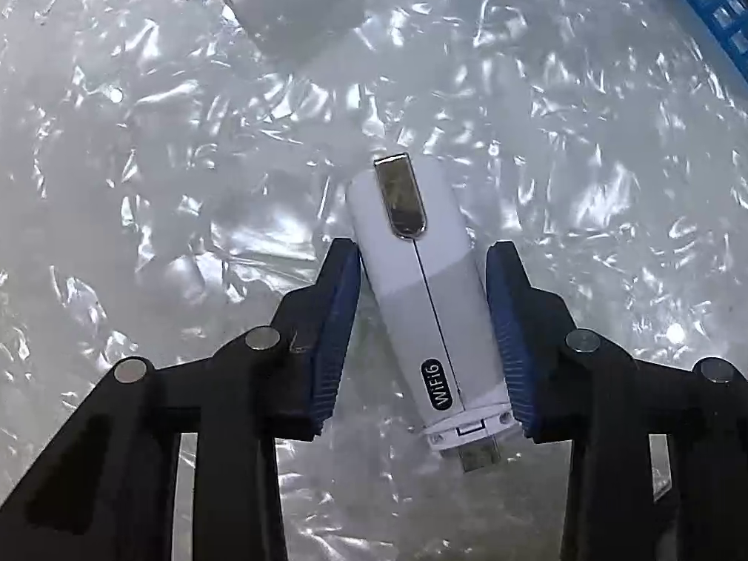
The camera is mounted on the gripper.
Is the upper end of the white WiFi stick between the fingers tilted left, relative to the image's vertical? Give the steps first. Ends: upper column 384, row 156; lower column 486, row 465
Result: yes
